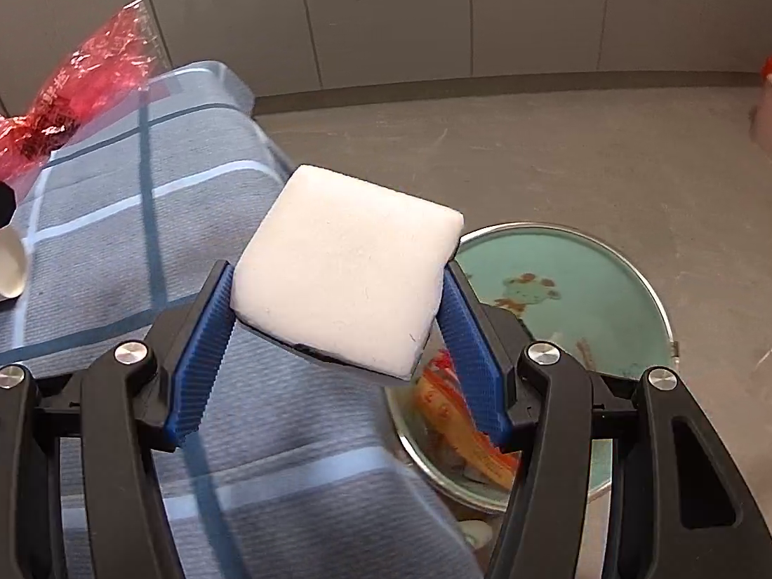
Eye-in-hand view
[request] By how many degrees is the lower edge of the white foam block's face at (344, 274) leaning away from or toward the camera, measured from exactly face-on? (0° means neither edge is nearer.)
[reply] 26 deg toward the camera
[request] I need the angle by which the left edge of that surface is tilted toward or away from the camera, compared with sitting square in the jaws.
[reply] 5 deg away from the camera
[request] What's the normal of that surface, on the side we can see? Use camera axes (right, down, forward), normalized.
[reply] (0.03, -0.40, -0.92)
